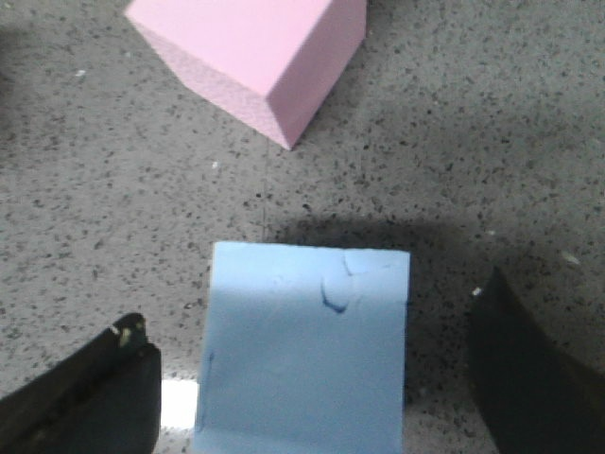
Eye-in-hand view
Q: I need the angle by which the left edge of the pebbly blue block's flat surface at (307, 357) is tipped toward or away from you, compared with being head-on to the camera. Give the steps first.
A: Normal (right, down, forward): x=-0.12, y=-0.17, z=-0.98
Result: 6 degrees away
